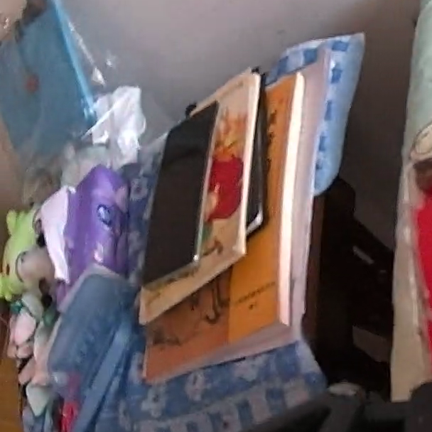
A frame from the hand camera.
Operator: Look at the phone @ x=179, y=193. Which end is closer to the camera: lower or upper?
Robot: the lower end
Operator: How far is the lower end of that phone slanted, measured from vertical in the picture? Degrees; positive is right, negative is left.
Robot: -9
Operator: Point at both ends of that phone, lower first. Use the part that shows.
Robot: x=167, y=290 and x=199, y=97
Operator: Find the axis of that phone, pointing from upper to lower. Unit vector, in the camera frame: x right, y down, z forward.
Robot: (-0.09, 0.84, -0.53)
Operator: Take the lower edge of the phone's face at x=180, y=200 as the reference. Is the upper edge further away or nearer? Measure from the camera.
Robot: further away
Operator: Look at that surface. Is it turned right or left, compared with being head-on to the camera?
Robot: left
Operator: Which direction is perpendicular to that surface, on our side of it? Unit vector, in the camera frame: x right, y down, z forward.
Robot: (-0.65, -0.45, -0.61)
